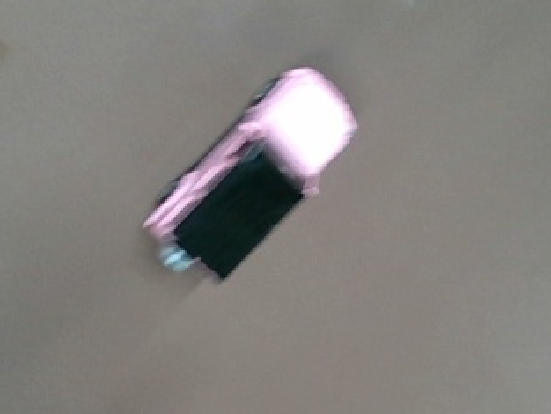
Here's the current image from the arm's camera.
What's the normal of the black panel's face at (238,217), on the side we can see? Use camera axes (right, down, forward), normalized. (0.24, 0.28, -0.93)
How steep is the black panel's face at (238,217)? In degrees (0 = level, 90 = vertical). 4 degrees
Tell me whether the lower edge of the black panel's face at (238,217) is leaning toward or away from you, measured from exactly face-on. away
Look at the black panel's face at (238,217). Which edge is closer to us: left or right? left
